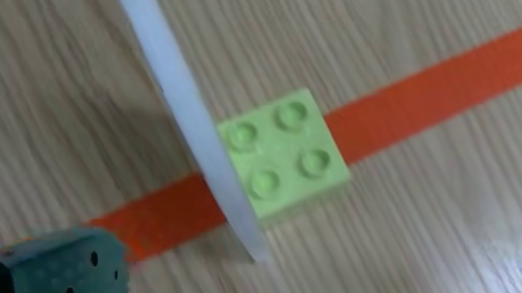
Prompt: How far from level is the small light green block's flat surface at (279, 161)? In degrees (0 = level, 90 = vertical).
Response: 4 deg.

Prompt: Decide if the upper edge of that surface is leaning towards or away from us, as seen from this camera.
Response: Away.

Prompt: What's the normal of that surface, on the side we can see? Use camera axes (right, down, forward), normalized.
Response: (-0.07, -0.27, -0.96)

